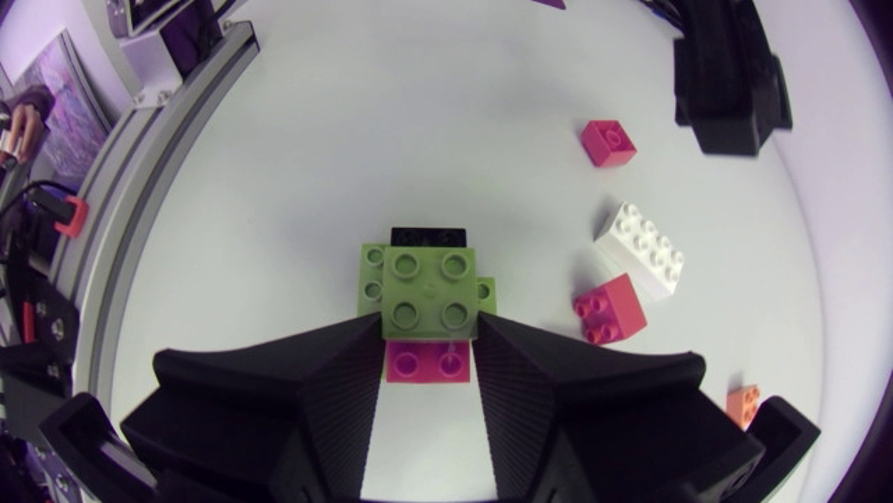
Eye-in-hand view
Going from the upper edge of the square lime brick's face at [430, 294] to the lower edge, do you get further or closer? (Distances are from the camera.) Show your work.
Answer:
Normal (right, down, forward): [0.07, -0.28, -0.96]
Result: Closer
